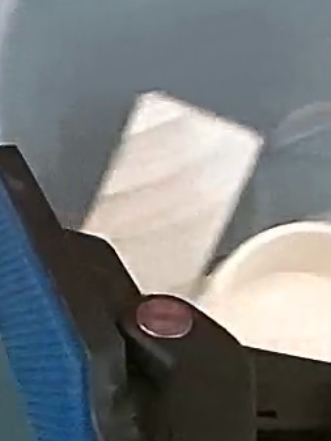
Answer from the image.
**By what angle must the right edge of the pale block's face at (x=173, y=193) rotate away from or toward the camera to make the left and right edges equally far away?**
Turn it away from the camera by 3 deg

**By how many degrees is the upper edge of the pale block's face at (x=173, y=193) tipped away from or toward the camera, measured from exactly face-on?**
Toward by 6 deg

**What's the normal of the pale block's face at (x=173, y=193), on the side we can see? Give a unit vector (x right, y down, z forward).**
x=-0.05, y=0.14, z=-0.99

